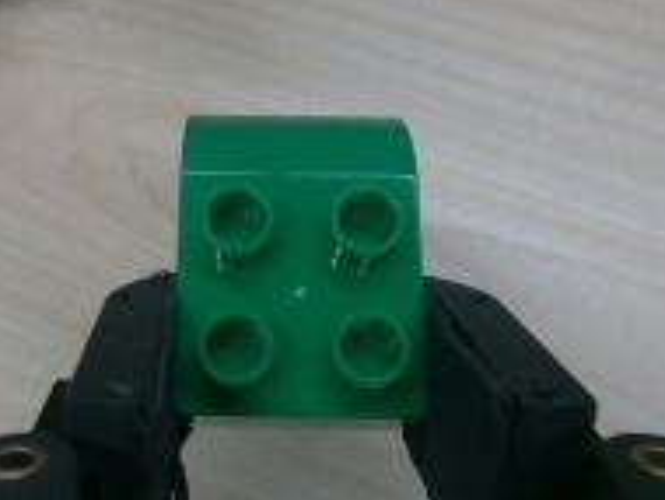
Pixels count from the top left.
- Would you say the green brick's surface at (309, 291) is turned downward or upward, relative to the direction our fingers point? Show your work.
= Normal (right, down, forward): [0.07, -0.22, -0.97]
Fingers: [-0.13, -0.26, 0.96]
Result: Upward.
